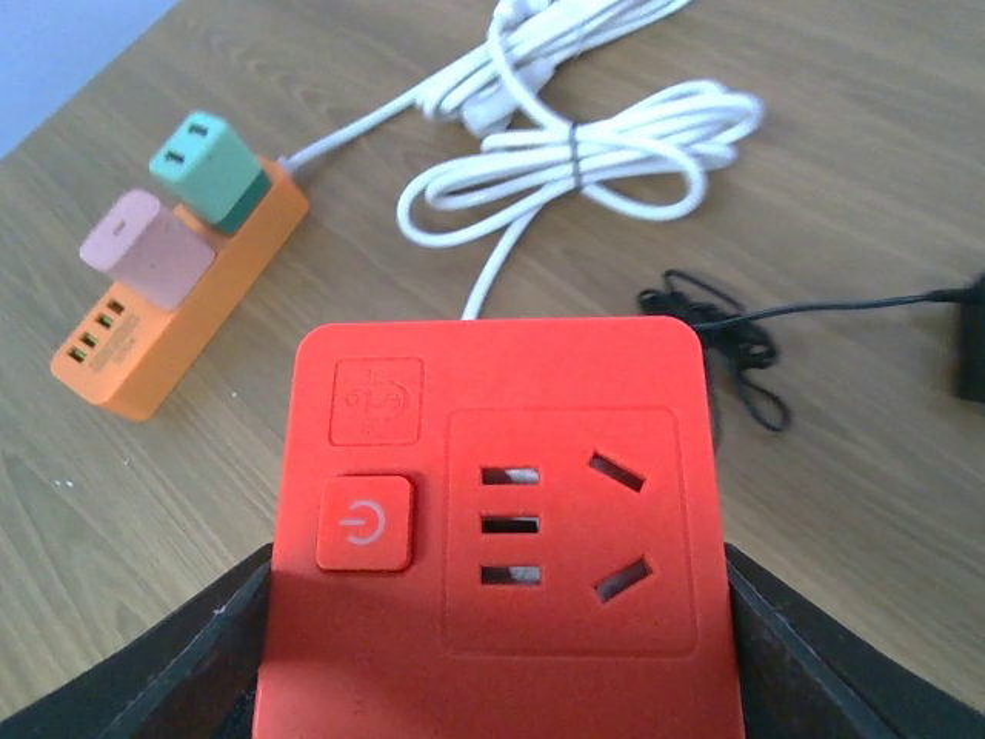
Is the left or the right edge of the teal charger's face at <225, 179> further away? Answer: right
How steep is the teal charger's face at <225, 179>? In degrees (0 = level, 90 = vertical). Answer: 89°
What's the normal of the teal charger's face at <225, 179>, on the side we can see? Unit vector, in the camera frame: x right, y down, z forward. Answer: (0.83, 0.44, -0.34)
